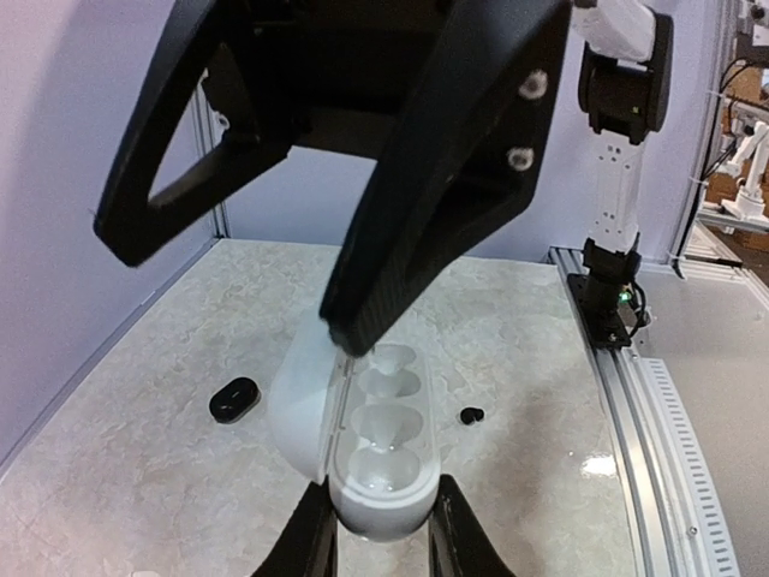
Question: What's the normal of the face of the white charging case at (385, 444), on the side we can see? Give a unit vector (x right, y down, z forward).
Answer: (0.10, -0.82, -0.56)

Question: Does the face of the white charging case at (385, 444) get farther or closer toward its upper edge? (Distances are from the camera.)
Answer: farther

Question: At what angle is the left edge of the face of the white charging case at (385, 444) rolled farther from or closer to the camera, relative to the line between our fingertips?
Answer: closer by 5 deg

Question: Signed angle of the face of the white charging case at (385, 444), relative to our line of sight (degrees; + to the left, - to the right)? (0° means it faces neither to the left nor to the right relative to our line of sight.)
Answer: -7

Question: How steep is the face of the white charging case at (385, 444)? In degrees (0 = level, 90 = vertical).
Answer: 6 deg

